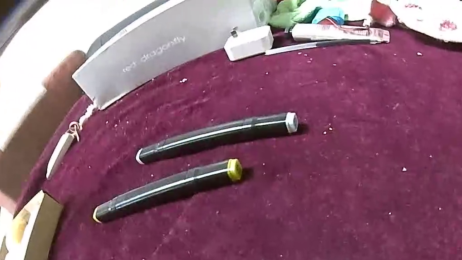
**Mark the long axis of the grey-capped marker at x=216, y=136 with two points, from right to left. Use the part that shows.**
x=299, y=122 and x=135, y=160

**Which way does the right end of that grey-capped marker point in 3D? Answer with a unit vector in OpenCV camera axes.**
[0.88, -0.15, -0.45]

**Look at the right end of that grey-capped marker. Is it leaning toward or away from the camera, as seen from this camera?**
Toward the camera.

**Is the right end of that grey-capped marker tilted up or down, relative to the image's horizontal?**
Up.

